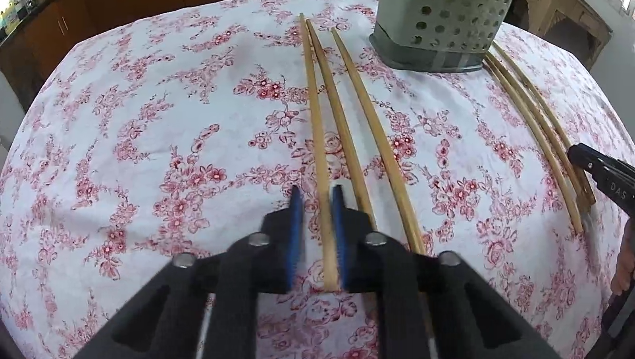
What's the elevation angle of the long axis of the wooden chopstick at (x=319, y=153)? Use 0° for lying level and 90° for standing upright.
1 degree
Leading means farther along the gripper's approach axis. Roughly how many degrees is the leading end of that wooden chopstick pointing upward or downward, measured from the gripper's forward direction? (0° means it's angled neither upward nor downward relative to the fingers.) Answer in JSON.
{"direction": "up", "degrees": 37}
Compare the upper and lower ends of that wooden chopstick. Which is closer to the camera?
the lower end
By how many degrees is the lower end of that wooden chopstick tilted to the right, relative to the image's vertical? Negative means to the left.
6
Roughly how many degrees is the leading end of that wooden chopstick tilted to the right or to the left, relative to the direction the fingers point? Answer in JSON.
{"direction": "left", "degrees": 6}
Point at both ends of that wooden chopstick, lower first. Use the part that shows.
(x=334, y=291) and (x=303, y=13)
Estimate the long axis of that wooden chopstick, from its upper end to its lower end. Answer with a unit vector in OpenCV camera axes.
(0.09, 0.89, -0.45)
